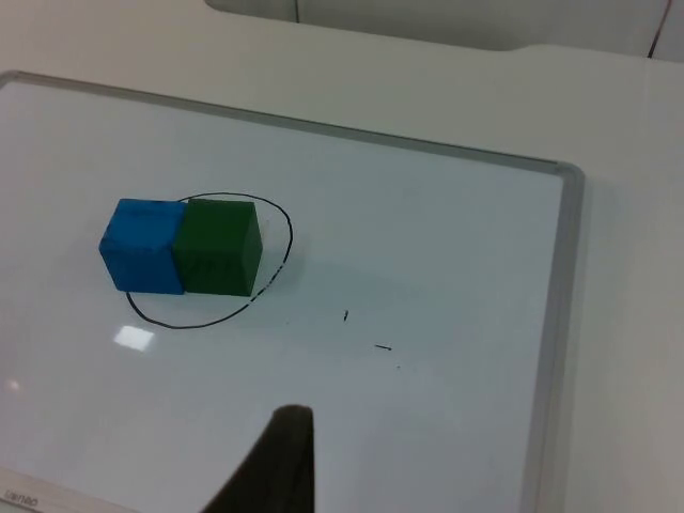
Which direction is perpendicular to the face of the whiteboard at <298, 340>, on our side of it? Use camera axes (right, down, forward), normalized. [-0.02, -0.68, -0.74]
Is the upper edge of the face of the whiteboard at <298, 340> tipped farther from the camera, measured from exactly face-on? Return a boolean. true
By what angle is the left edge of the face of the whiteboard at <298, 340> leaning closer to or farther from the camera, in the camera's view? 5 deg farther
